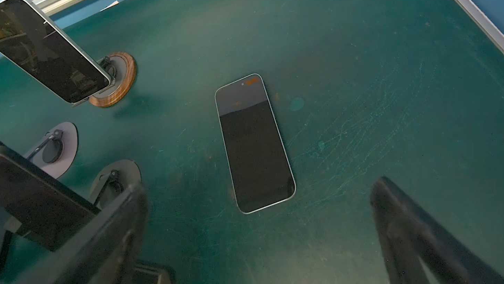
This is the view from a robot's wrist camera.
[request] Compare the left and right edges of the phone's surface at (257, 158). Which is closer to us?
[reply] Right
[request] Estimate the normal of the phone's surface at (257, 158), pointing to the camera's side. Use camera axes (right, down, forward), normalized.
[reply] x=-0.28, y=-0.13, z=-0.95
